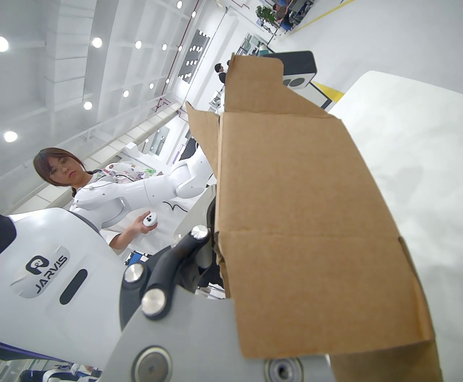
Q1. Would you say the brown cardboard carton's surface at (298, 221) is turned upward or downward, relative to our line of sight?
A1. Up

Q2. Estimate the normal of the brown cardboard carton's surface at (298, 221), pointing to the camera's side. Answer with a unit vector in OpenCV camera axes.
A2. (0.06, -0.53, -0.84)

